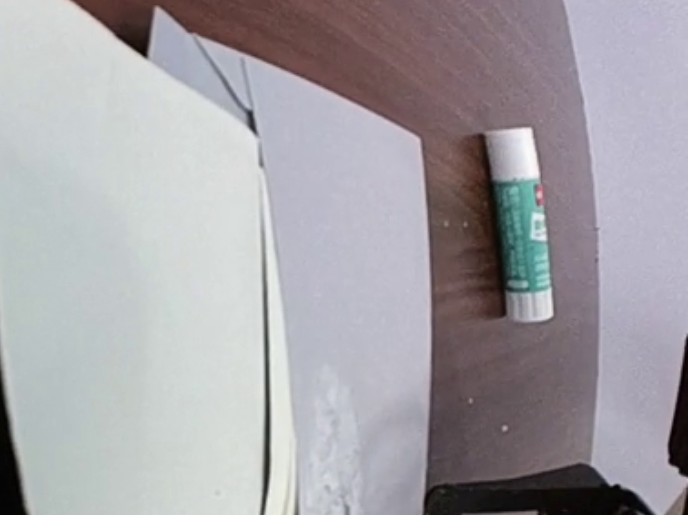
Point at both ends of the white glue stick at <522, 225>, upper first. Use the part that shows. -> <508, 128> and <530, 322>
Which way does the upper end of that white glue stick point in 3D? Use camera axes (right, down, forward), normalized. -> x=-0.14, y=-0.98, z=-0.11
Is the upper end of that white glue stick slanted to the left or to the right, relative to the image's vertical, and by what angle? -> 7 deg left
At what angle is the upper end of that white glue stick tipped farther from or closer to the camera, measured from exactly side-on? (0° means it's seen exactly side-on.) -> 5 deg closer
